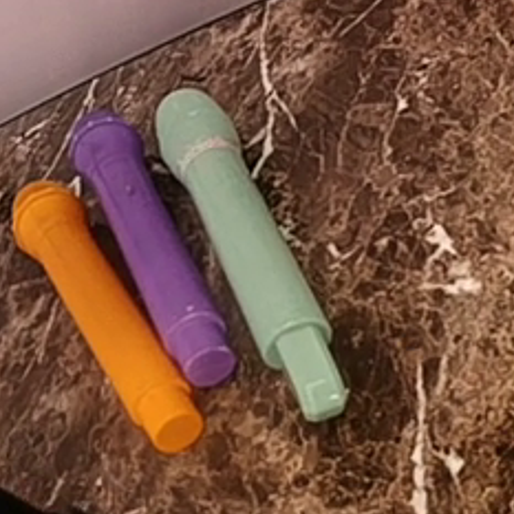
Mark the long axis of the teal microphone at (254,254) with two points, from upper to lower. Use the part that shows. (178,91) and (327,419)
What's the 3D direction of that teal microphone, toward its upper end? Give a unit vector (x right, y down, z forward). [-0.30, -0.66, 0.69]
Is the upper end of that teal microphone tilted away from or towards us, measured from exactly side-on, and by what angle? 47 degrees away
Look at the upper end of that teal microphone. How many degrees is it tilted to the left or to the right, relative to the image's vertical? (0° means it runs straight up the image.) 24 degrees left
